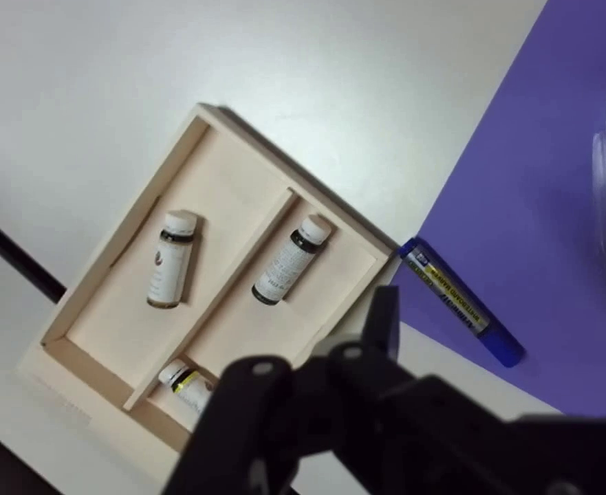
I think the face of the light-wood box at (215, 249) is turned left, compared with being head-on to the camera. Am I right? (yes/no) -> Yes.
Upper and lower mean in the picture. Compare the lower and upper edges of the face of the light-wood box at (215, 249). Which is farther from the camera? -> Lower.
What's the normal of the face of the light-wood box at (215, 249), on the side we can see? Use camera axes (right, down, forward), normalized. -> (-0.35, 0.20, -0.92)
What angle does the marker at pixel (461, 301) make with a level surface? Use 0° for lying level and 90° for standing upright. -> 2°.
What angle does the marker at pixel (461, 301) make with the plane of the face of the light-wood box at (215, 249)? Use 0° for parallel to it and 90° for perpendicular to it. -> 2°.
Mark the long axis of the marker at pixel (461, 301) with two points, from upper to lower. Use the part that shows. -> (407, 242) and (517, 363)
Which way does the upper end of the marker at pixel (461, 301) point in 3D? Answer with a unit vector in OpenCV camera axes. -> (-0.67, -0.74, 0.07)
